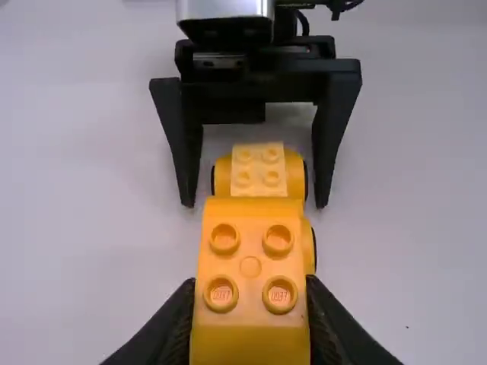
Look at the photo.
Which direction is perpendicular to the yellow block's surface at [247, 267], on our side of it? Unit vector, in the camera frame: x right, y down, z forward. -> x=-0.03, y=-0.56, z=-0.83
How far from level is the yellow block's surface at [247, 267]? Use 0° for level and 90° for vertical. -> 3°
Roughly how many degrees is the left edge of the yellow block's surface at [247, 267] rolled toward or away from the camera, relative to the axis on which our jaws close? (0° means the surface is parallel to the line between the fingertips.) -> 0°
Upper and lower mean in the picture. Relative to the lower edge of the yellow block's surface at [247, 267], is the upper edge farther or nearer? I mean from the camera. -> farther
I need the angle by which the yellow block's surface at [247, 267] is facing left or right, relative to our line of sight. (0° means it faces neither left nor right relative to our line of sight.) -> 1° left
